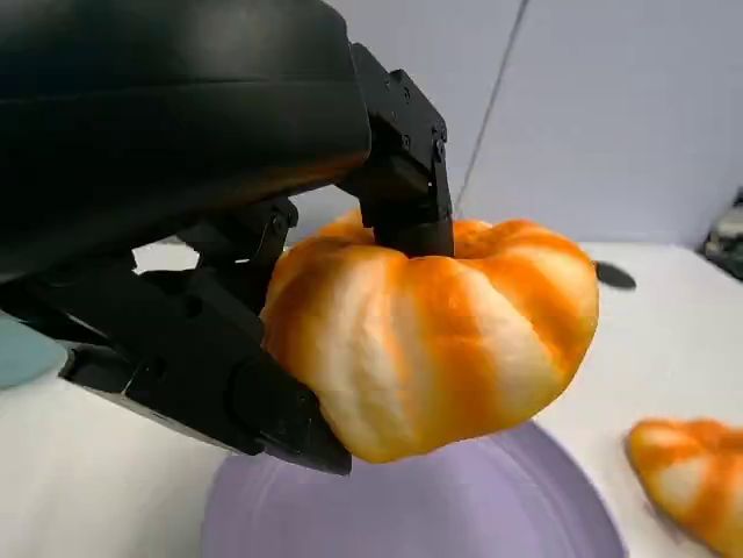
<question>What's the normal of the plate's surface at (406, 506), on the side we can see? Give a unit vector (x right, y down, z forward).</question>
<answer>[0.16, -0.83, -0.54]</answer>
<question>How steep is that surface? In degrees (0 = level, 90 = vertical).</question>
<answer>0 degrees</answer>
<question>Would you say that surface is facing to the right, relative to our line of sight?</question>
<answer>yes</answer>
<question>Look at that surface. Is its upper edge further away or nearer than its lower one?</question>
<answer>further away</answer>
